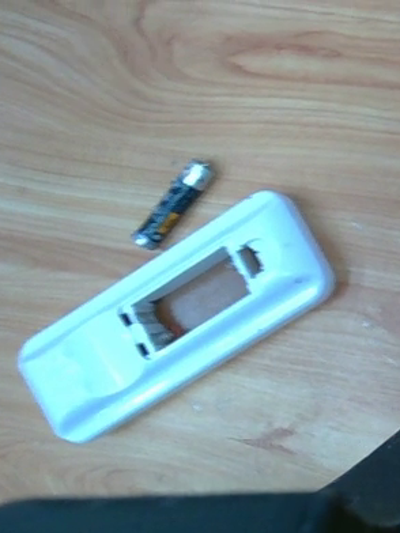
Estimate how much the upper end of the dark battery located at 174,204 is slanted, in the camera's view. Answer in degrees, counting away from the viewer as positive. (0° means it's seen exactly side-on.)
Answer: -16
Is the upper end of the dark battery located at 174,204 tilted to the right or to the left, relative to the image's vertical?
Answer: to the right
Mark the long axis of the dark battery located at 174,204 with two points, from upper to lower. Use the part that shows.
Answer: 206,162 and 141,247
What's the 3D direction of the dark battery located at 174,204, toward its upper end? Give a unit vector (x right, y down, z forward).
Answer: x=0.55, y=-0.77, z=-0.32
